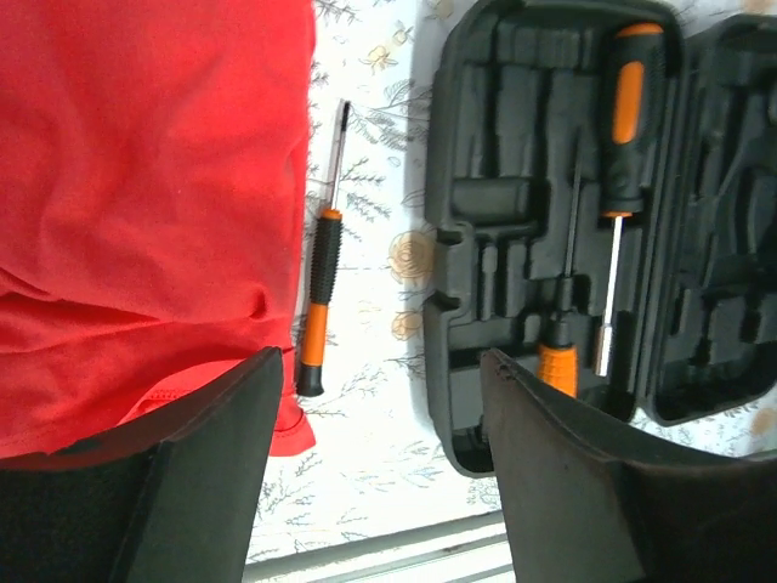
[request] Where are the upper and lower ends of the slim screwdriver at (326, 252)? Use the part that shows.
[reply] (346, 101) and (307, 396)
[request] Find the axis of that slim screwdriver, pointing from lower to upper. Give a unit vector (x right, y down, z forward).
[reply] (0.15, -0.99, -0.09)
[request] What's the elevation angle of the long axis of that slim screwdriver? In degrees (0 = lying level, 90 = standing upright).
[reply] 6 deg
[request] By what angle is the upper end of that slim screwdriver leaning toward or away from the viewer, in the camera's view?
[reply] toward the viewer by 2 deg
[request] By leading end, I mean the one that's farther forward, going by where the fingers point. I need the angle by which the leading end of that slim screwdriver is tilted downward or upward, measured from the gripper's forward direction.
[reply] upward by 46 deg
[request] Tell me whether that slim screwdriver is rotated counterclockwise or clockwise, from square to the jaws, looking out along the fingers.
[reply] clockwise
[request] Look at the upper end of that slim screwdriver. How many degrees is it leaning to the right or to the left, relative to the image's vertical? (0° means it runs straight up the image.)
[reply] to the right by 8 deg
